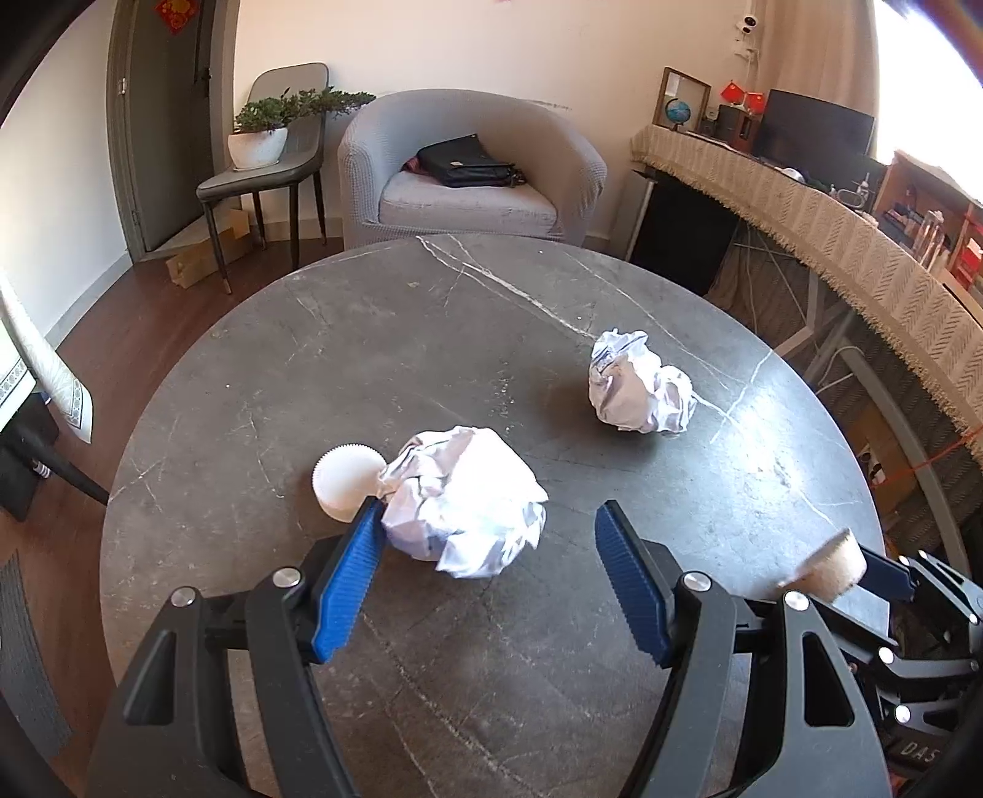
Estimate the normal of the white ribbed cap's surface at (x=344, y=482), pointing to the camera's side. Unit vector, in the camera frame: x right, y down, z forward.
(0.15, -0.63, -0.76)

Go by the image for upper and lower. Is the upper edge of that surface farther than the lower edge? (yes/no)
yes

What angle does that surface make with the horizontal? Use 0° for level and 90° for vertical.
5 degrees

